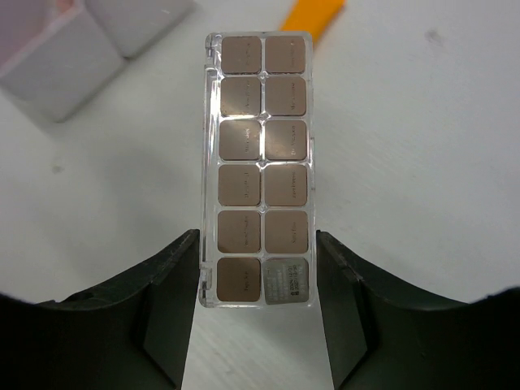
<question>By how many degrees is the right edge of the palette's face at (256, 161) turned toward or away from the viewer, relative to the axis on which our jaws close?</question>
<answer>Away from the viewer by 6 deg</answer>
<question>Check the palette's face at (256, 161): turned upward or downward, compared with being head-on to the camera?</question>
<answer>Upward</answer>
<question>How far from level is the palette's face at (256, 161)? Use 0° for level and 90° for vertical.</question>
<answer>19 deg</answer>
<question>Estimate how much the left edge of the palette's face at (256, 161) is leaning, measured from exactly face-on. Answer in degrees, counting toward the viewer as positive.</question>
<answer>5</answer>
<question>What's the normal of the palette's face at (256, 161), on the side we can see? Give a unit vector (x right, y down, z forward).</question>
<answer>x=0.09, y=-0.07, z=-0.99</answer>
